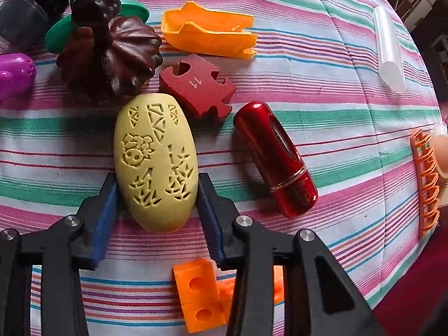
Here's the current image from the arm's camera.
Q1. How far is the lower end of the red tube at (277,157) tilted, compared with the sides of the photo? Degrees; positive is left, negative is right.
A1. -28

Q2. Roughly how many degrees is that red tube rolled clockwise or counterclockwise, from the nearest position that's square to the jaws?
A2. 30 deg counterclockwise.

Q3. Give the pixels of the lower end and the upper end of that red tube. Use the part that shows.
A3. (304,213) and (245,104)

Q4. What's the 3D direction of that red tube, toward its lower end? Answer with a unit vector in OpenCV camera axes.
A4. (0.47, 0.88, -0.05)

